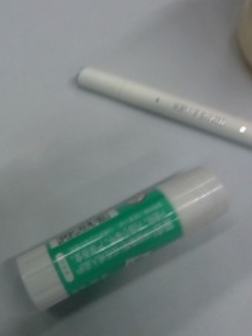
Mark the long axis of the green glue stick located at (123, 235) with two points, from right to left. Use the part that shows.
(220, 181) and (26, 288)
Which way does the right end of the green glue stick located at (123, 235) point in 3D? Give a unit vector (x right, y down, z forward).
(0.86, -0.45, 0.25)
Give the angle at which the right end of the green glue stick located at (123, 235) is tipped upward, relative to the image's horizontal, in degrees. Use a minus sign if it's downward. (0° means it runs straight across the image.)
29
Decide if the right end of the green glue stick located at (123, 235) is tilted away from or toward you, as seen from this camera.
away from me
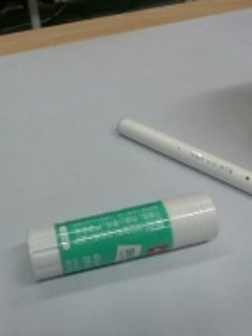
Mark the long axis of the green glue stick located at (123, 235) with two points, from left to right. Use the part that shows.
(30, 258) and (216, 213)
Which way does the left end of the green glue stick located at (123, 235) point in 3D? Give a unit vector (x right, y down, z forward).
(-0.96, 0.21, -0.18)
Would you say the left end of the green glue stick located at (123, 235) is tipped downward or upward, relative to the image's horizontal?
downward
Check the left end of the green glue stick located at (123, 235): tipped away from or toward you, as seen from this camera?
toward me
